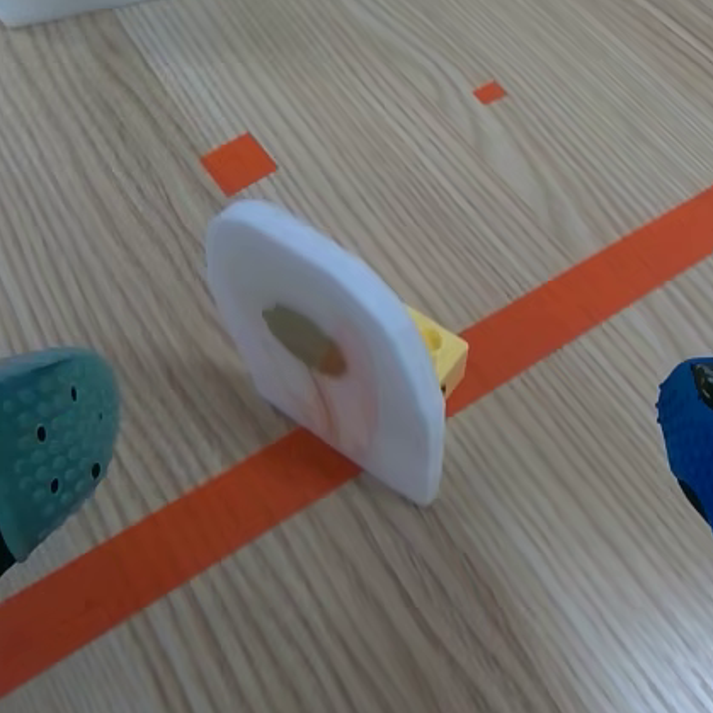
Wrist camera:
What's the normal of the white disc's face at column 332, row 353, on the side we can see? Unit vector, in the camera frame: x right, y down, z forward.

[-0.58, 0.72, -0.38]

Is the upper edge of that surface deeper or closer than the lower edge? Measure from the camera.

Closer.

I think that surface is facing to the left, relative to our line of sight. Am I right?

Yes.

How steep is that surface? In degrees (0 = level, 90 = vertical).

86 degrees.

